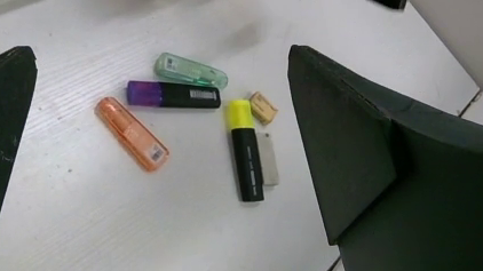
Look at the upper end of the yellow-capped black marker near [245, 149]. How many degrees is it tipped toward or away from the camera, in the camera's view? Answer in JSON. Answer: {"direction": "away", "degrees": 11}
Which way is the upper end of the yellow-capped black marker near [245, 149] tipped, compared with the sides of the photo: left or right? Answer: Left.
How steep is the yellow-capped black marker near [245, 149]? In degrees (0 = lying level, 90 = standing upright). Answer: 0°.
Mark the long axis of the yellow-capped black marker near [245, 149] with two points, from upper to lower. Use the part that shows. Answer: [236, 100] and [254, 201]
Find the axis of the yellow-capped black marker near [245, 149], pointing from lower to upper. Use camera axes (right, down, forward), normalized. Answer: x=-0.16, y=-0.96, z=0.22
